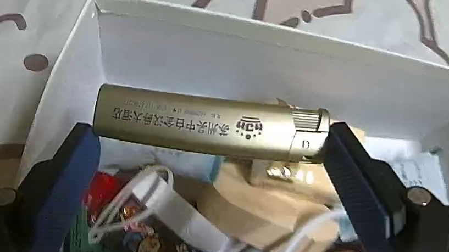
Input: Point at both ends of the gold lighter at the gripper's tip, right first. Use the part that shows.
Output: (x=327, y=139) and (x=94, y=109)
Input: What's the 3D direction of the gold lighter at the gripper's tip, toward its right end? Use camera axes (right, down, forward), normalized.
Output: [0.99, 0.13, 0.01]
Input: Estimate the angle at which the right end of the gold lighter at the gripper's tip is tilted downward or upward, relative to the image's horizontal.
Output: 7 degrees down
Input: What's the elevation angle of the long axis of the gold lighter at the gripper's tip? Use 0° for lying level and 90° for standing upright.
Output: 9 degrees
